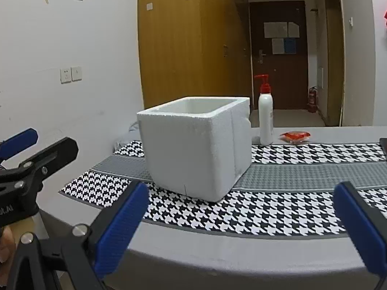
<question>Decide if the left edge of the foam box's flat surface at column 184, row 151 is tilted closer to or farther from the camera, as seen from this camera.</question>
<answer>Farther</answer>
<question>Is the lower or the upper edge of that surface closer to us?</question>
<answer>Upper</answer>
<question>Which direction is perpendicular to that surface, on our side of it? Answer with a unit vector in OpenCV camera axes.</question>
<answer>x=-0.52, y=0.34, z=-0.78</answer>
